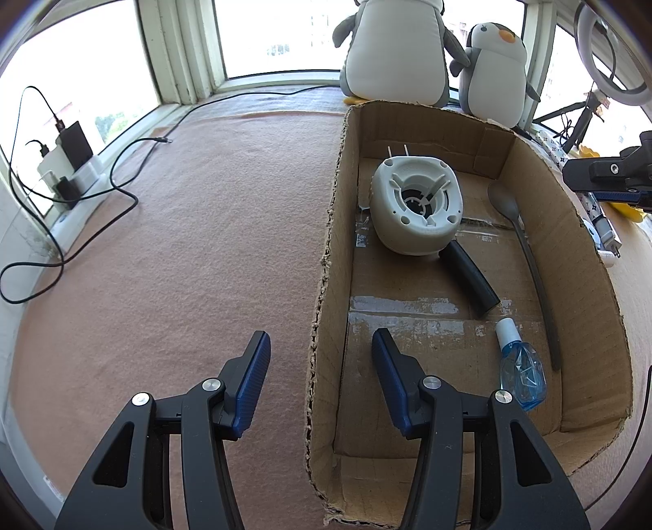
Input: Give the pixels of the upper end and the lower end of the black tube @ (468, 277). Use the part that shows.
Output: (444, 246) and (490, 309)
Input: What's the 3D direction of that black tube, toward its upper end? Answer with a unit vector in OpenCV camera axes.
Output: (-0.39, -0.75, 0.54)
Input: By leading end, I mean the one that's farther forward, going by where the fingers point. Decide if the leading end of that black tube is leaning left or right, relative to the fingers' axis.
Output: Left.
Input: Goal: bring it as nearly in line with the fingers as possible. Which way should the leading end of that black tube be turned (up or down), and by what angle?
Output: Turn it 40° down.
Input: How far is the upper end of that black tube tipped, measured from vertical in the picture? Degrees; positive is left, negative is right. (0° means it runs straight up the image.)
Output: 36
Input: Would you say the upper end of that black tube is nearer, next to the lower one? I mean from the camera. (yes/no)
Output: No.
